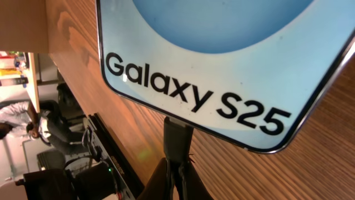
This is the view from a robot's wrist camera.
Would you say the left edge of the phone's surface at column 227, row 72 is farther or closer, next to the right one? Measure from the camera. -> Farther.
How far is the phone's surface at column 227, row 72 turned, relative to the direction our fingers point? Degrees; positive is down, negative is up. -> -5
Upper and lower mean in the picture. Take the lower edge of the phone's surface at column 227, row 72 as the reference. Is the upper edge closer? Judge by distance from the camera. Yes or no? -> Yes.
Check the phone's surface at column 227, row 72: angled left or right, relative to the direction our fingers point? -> Left.
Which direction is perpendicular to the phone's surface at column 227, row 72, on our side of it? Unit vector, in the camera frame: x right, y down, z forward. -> (-0.44, 0.31, -0.85)
